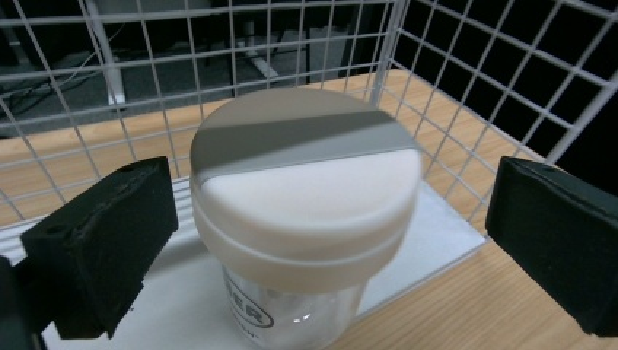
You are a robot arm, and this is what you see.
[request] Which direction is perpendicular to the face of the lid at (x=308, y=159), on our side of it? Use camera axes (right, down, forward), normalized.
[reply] [0.10, -0.69, -0.72]
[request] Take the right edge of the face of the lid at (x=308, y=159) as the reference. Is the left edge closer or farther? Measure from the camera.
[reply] closer
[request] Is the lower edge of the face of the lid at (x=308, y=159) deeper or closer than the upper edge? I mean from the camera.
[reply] closer
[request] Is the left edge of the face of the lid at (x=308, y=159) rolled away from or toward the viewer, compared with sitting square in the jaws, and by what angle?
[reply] toward by 6°
